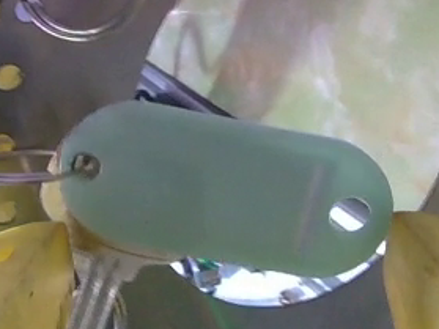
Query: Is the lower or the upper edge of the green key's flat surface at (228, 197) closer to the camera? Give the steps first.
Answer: Normal (right, down, forward): (0.05, 0.18, -0.98)
Result: The upper edge
